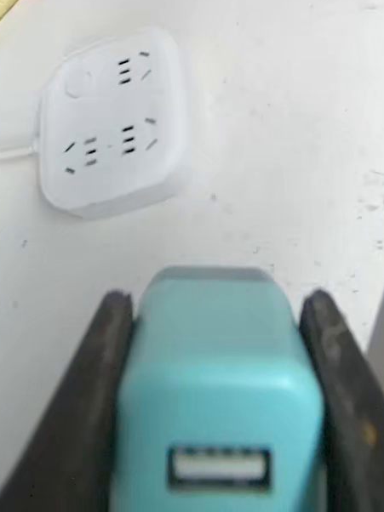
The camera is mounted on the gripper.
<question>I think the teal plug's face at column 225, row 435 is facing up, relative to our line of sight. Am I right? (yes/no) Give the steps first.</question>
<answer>Normal (right, down, forward): (-0.03, 0.43, -0.90)
Result: No.</answer>
